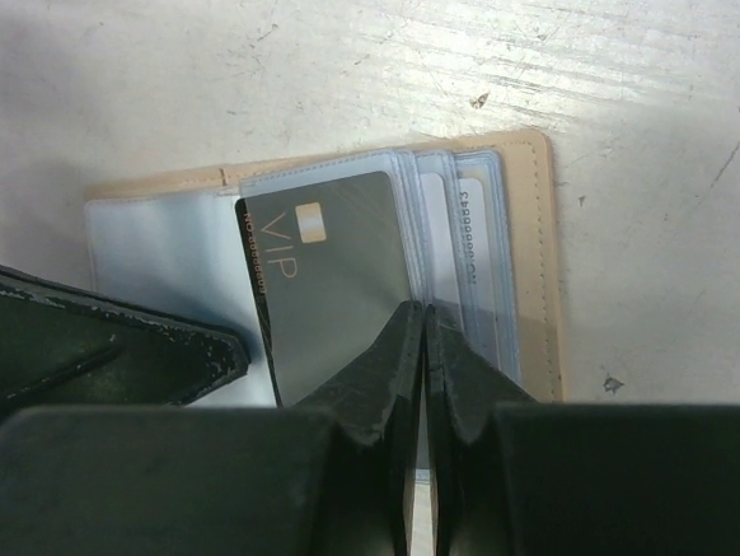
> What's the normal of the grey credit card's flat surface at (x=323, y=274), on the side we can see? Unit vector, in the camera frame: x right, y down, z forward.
[-0.42, 0.26, -0.87]
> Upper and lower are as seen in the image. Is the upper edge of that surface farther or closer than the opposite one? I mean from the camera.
Closer.
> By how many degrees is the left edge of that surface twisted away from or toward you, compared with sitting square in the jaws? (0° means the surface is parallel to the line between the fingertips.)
Away from me by 19 deg.
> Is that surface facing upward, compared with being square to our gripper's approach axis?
Yes.
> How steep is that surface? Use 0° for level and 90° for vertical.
4 deg.
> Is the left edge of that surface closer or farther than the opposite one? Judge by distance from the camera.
Farther.
